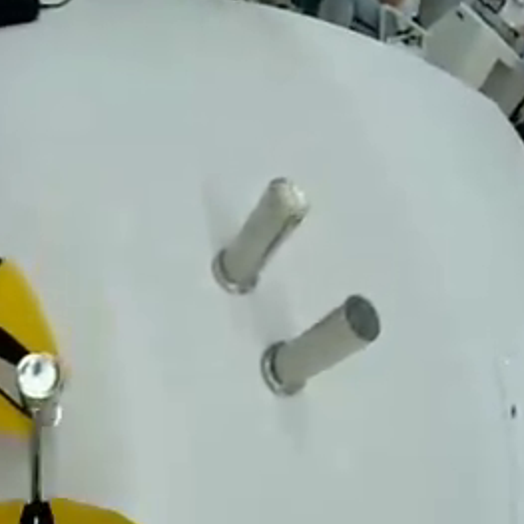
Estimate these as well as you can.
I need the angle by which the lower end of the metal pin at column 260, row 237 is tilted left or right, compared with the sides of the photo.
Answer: 35° left
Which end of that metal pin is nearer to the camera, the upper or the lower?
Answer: upper
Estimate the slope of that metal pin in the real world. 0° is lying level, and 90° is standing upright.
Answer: 88°
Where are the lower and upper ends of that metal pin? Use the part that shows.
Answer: column 223, row 287 and column 295, row 185
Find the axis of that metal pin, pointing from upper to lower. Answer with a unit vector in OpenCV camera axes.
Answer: x=-0.45, y=0.52, z=0.73
